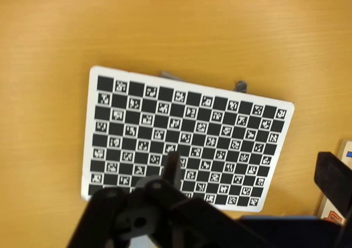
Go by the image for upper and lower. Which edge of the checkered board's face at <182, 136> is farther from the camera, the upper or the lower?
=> lower
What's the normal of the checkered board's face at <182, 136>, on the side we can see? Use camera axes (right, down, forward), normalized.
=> (0.08, 0.32, -0.95)
